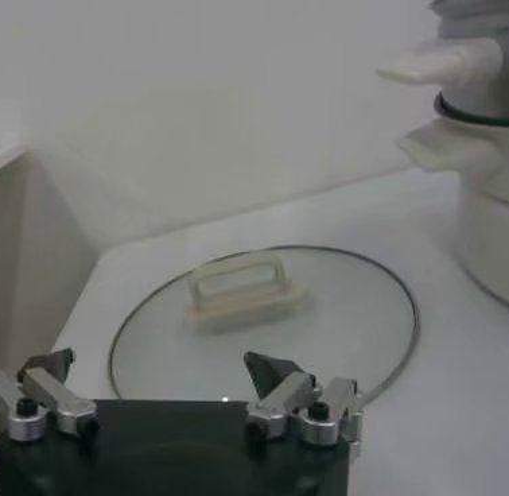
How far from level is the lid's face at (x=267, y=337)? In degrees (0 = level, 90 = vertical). 1°
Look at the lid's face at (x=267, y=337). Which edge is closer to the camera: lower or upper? lower
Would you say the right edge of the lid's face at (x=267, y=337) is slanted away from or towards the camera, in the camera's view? towards
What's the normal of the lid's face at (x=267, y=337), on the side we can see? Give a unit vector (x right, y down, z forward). x=-0.20, y=-0.87, z=-0.45
